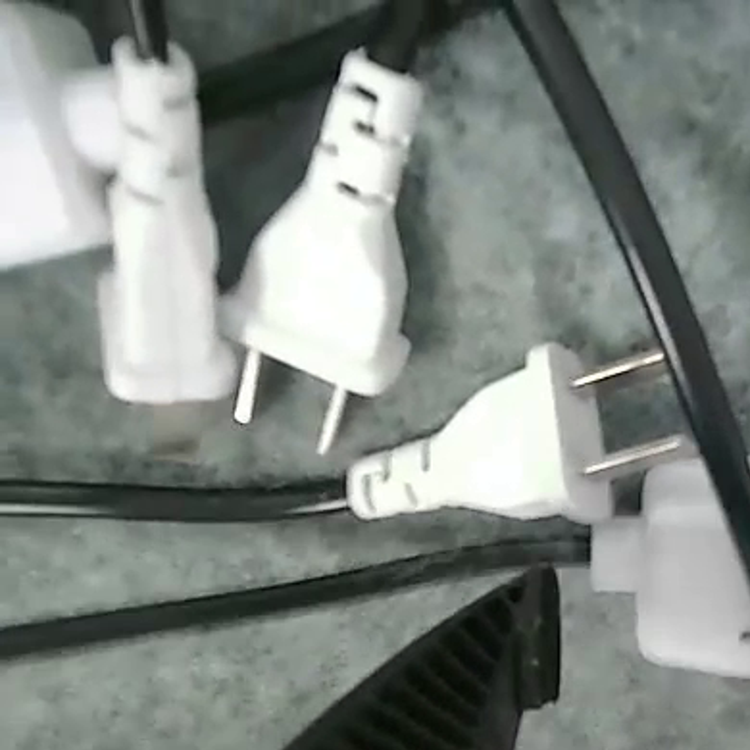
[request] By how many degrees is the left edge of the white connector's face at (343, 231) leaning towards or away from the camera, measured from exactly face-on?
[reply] 7 degrees away from the camera.
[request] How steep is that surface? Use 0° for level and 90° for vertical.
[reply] 13 degrees.
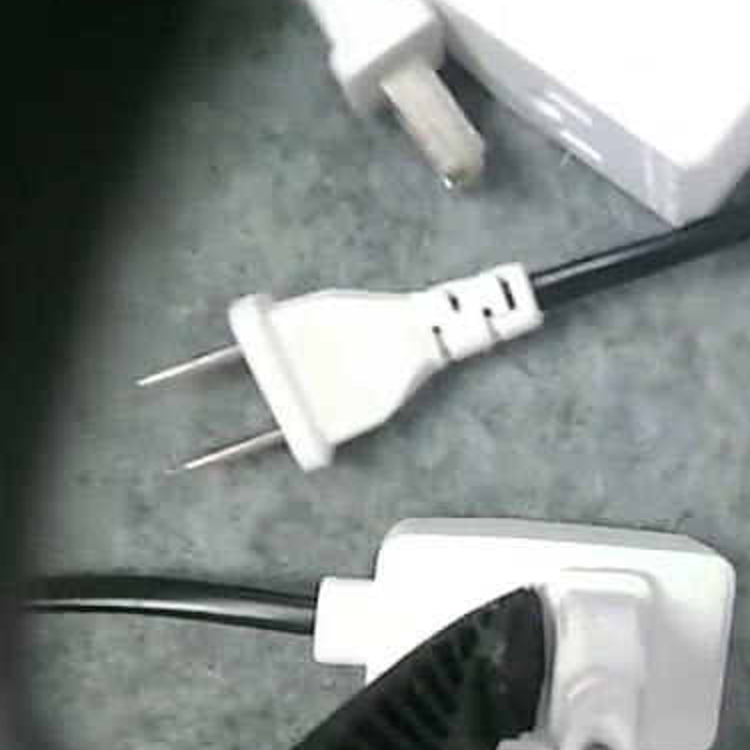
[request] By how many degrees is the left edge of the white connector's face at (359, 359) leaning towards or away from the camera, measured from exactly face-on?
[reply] 6 degrees away from the camera.
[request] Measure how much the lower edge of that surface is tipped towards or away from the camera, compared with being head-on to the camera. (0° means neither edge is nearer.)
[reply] 6 degrees away from the camera.
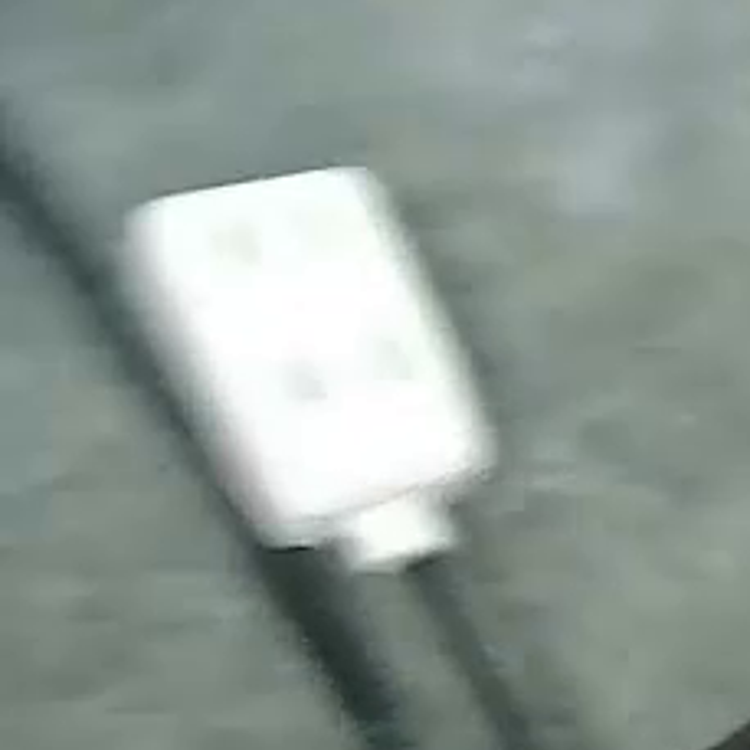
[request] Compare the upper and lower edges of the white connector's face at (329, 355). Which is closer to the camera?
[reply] The lower edge.
